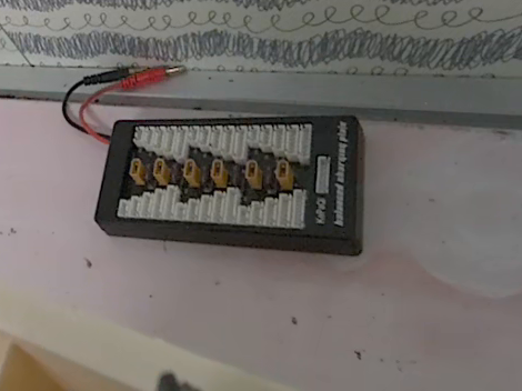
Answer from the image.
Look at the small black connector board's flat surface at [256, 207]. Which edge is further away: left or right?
the left edge

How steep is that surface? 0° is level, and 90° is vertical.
1 deg

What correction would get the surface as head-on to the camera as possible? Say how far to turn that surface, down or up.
turn it down by 28 deg

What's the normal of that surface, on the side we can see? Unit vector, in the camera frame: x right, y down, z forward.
[-0.26, -0.46, -0.85]

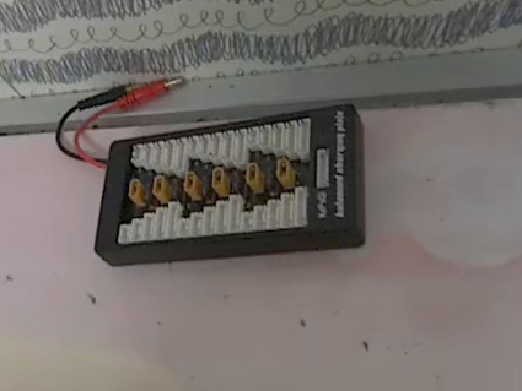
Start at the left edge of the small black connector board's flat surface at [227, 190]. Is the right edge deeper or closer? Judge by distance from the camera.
closer

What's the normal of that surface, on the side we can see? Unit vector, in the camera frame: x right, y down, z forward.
[-0.34, -0.46, -0.82]

